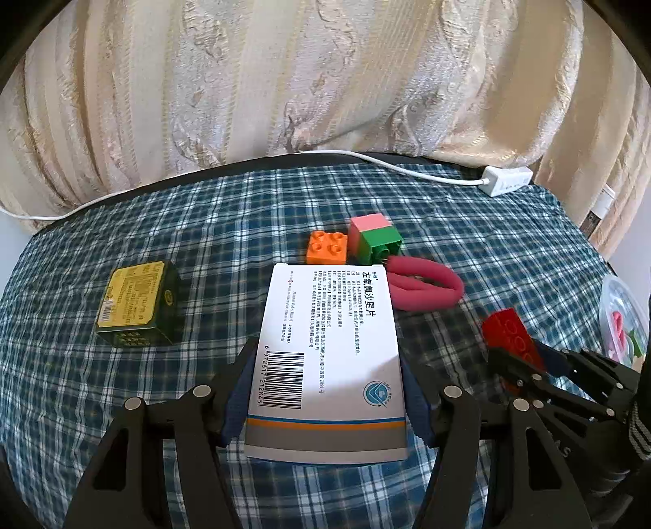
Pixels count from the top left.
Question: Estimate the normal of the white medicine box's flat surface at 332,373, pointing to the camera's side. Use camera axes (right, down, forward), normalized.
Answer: x=0.00, y=-0.69, z=-0.73

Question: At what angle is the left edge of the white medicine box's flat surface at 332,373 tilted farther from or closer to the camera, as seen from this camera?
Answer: closer by 2°

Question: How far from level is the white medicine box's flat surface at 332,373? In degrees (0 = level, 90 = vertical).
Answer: 2°

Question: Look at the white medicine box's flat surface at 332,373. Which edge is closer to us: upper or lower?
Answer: lower

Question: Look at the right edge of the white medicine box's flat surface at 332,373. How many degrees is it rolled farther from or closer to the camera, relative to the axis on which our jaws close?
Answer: closer by 1°

